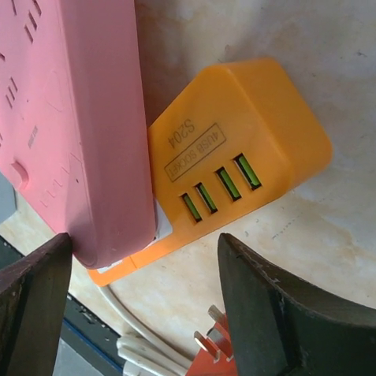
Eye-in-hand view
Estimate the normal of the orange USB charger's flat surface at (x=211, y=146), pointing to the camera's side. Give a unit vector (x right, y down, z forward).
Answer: [-0.63, 0.29, -0.72]
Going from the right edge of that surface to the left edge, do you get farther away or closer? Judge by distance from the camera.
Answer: farther away
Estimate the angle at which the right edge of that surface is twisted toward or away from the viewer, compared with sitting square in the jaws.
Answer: 44 deg toward the viewer
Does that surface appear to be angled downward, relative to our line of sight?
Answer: yes
